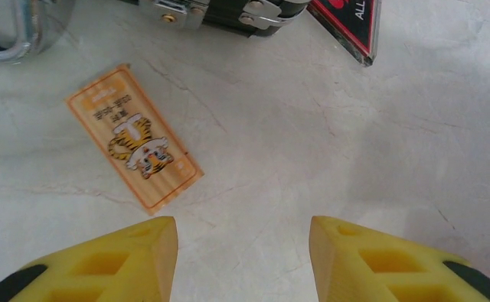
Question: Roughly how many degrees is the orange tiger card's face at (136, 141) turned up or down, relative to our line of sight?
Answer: 2 degrees up

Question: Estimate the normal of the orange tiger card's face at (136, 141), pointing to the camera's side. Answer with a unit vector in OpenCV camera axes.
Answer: (0.28, 0.00, -0.96)

